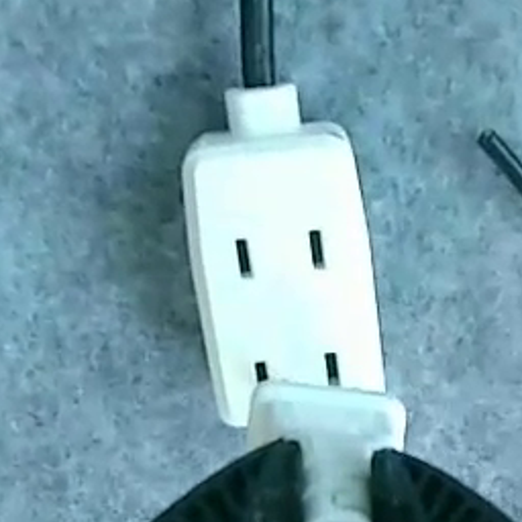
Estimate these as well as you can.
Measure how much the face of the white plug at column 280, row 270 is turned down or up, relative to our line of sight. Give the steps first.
Normal (right, down, forward): [-0.02, 0.20, -0.98]
Result: 12 degrees down.
